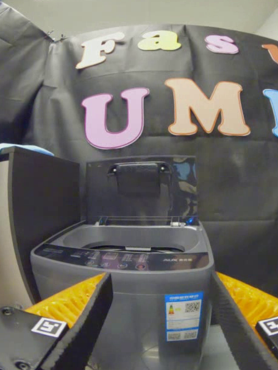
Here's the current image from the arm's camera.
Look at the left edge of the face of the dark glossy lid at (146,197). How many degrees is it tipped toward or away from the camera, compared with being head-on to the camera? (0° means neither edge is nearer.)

11 deg away.

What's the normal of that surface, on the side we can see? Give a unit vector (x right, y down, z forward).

(-0.22, 0.04, -0.97)

